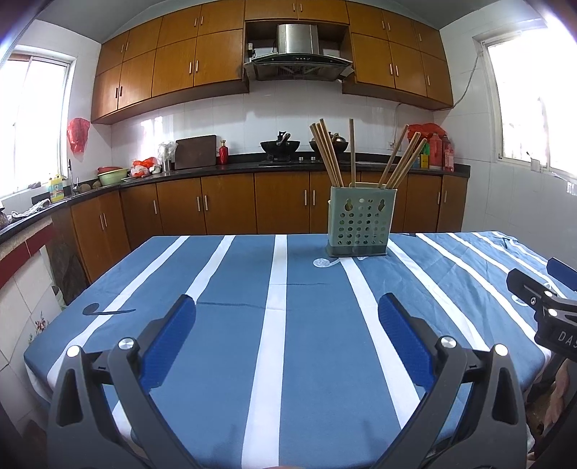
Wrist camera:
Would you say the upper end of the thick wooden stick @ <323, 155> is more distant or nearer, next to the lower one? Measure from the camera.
nearer
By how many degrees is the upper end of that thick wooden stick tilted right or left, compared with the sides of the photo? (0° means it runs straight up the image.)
left by 21 degrees
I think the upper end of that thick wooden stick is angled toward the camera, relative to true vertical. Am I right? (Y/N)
Y
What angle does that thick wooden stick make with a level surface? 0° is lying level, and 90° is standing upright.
63 degrees
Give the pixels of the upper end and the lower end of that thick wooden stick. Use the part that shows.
<311, 123> and <335, 186>
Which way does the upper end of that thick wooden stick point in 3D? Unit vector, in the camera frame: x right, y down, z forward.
x=-0.39, y=-0.75, z=-0.54
